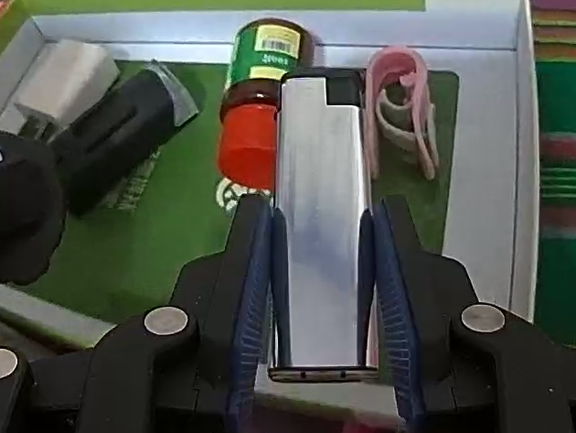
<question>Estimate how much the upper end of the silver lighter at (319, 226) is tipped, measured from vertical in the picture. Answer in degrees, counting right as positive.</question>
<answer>0</answer>
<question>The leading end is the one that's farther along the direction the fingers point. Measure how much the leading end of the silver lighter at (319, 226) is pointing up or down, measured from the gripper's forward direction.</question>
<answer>41 degrees up</answer>
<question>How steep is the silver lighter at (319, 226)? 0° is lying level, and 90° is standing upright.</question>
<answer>8 degrees</answer>
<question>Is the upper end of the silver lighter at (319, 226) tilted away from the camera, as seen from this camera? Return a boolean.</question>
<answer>true</answer>
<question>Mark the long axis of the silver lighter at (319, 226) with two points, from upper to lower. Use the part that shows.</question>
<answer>(319, 70) and (319, 381)</answer>
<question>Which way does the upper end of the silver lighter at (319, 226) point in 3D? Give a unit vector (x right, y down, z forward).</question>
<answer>x=0.02, y=-0.94, z=0.33</answer>
